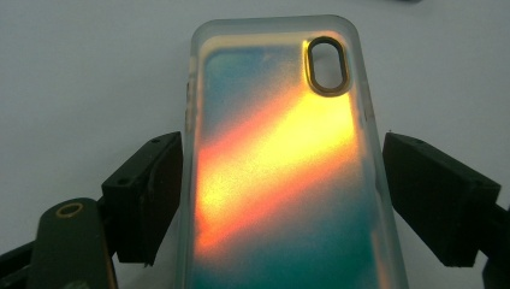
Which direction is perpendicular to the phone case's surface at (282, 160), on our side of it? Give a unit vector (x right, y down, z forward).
(-0.02, -0.32, -0.95)

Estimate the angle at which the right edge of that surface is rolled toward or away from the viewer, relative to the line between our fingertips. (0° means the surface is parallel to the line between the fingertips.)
Toward the viewer by 1°.

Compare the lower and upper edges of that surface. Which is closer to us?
The lower edge.

